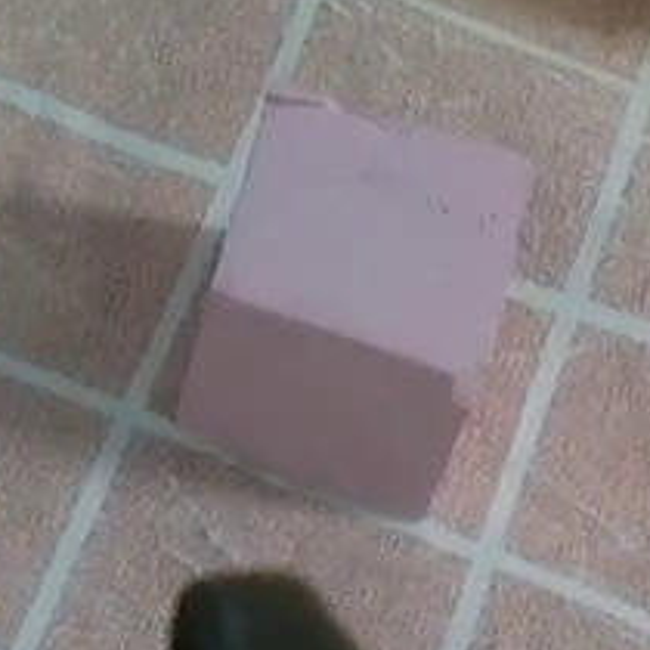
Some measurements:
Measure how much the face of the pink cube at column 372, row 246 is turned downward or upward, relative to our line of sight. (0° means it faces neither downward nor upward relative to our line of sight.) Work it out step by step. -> Normal (right, down, forward): x=0.19, y=-0.56, z=-0.80
Result: 37° upward
